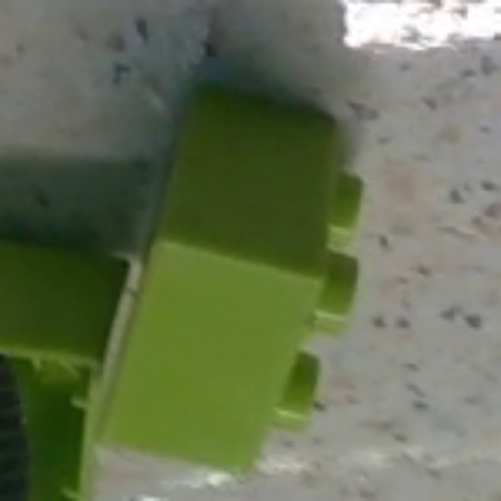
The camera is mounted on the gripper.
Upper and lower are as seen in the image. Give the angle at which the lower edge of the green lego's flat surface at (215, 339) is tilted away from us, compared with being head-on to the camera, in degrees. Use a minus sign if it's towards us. 40
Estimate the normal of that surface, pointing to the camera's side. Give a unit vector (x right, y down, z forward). x=-0.11, y=0.59, z=-0.80
